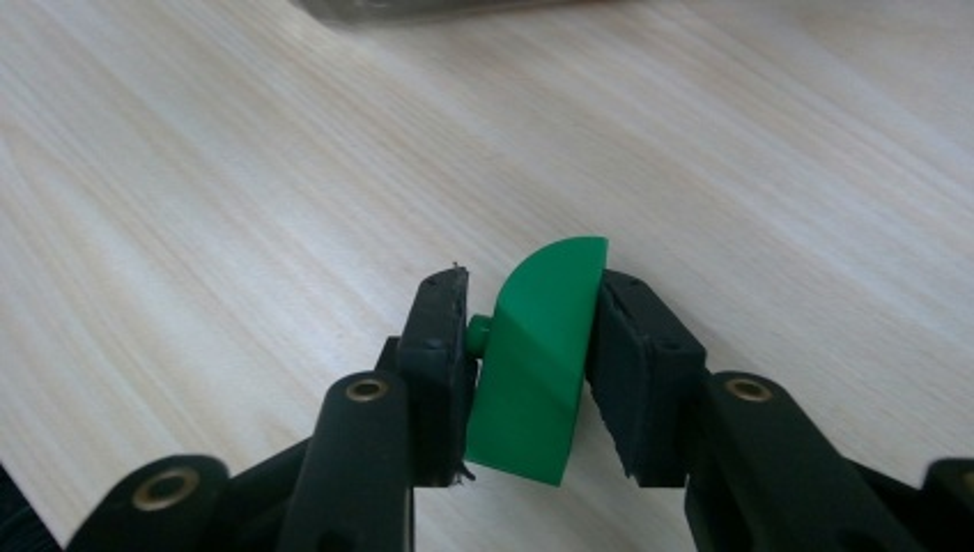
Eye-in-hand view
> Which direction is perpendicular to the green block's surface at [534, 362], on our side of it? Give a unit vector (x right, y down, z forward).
x=-0.04, y=-0.26, z=-0.97
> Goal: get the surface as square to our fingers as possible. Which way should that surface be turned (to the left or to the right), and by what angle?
turn it to the right by 3°
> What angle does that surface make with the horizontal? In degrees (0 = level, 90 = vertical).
8°
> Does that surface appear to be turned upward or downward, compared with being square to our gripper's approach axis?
upward
